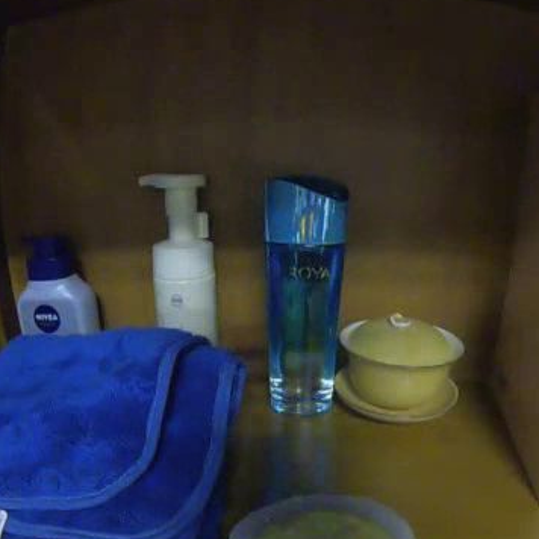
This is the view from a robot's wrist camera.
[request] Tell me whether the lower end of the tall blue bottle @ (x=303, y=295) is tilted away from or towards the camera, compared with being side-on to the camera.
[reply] away
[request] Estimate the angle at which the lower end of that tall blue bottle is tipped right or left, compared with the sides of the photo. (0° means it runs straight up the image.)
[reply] left by 1°
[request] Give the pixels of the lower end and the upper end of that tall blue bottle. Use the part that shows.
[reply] (x=302, y=415) and (x=305, y=176)
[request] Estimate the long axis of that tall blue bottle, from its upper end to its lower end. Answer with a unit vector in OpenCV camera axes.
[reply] [0.02, 0.95, 0.32]
